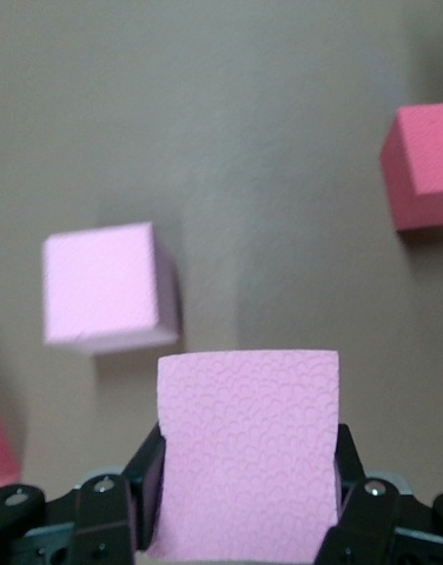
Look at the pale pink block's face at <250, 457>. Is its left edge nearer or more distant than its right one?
more distant

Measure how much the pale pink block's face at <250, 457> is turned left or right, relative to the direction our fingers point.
left by 6 deg

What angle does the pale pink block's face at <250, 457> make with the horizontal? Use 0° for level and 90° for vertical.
14 deg

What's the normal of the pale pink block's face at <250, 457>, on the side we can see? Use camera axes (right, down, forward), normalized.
[-0.21, -0.47, -0.86]

